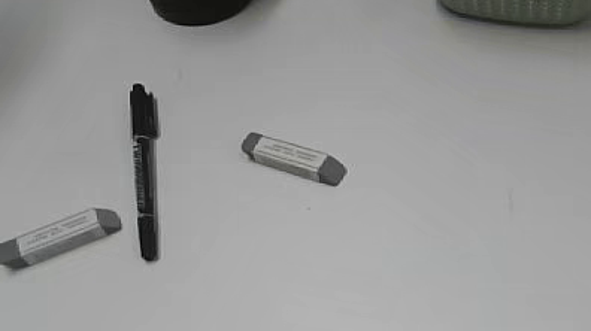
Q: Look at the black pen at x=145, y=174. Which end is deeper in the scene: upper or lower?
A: the upper end
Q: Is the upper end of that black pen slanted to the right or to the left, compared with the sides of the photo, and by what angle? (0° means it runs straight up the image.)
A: to the left by 3°
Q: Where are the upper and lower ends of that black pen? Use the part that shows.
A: x=141, y=84 and x=149, y=261
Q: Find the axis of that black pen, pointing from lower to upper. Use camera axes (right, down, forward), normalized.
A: x=-0.12, y=-0.74, z=0.67
